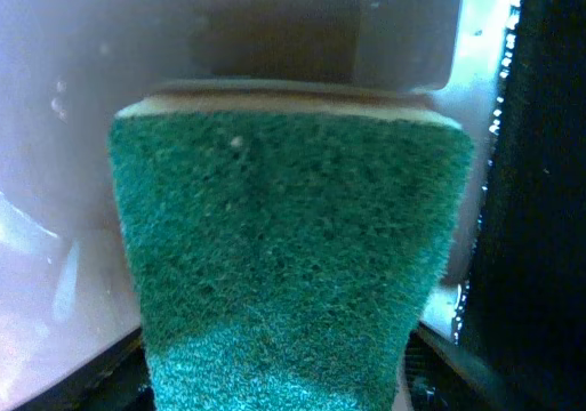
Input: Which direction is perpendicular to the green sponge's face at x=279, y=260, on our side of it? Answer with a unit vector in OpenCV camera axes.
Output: (0.05, 0.39, -0.92)
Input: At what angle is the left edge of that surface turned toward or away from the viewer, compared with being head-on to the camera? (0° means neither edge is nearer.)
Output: toward by 1 deg
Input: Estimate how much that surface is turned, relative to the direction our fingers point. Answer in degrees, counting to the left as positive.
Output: -2
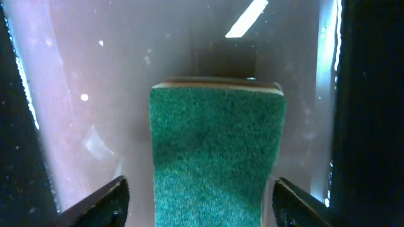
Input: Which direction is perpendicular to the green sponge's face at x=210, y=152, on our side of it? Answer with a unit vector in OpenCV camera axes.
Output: (-0.10, 0.25, -0.96)
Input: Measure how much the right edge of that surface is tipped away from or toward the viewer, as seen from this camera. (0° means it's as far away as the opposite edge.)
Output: toward by 4 deg
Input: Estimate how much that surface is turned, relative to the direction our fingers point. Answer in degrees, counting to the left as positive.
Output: 6
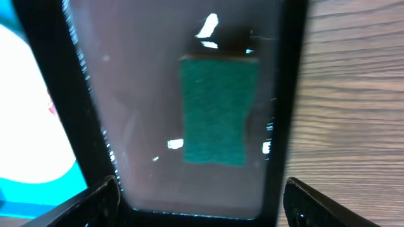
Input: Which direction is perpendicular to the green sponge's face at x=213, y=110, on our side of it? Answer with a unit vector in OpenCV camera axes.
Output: (-0.14, 0.45, -0.88)
